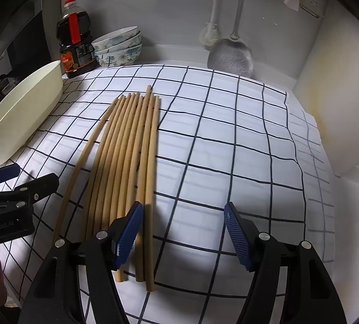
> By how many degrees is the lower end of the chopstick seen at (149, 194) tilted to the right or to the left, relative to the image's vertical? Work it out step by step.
Ends: lower (149, 291); upper (158, 96)
Result: Left by 2°.
